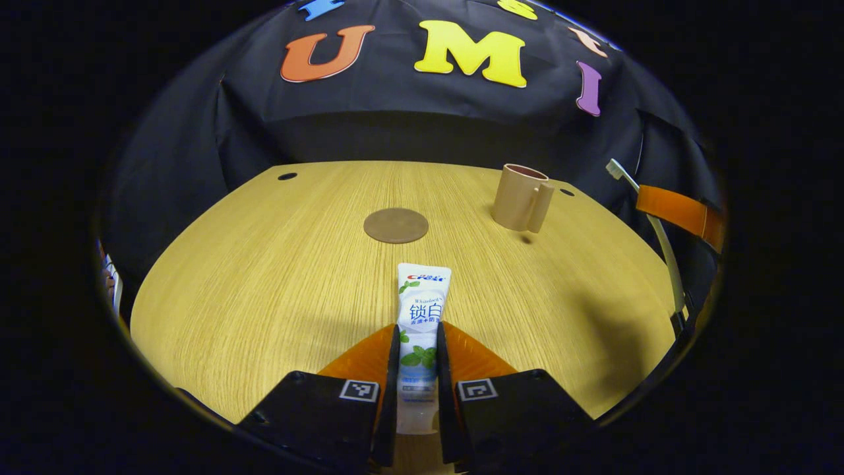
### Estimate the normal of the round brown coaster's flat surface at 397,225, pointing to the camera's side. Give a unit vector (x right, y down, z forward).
x=0.10, y=-0.78, z=-0.62

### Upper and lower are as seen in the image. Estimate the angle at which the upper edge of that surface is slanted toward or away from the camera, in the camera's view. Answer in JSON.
{"direction": "away", "degrees": 55}

